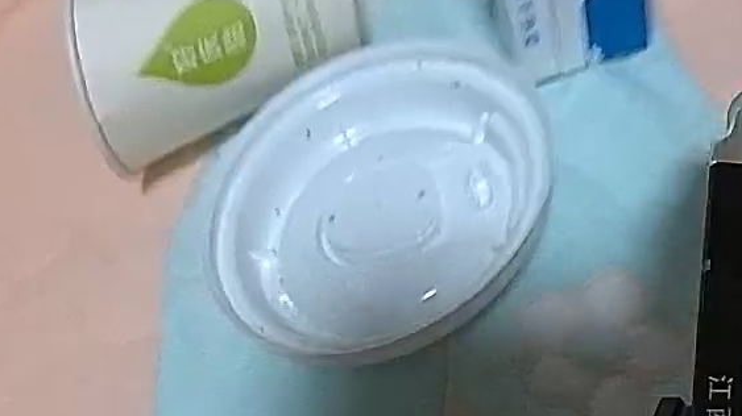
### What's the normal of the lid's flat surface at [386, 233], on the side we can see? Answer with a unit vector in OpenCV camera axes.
(-0.30, -0.61, -0.73)

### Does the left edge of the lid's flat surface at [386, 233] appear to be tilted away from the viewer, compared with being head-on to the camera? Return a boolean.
True

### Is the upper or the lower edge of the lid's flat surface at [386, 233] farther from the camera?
The upper edge

